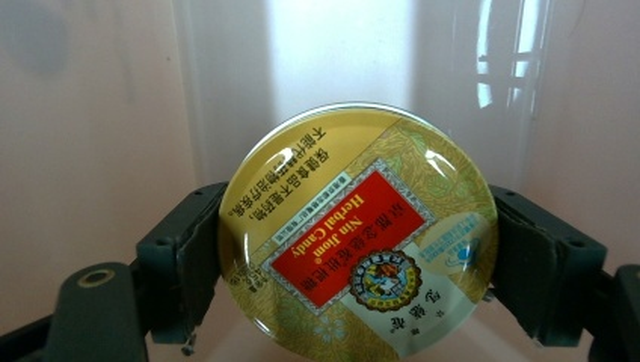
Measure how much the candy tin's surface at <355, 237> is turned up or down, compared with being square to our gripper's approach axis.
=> up by 5°
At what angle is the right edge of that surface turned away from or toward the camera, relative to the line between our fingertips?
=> toward by 2°
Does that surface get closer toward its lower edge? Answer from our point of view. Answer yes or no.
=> no
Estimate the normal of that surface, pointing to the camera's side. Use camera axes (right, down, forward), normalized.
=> [-0.03, 0.23, -0.97]
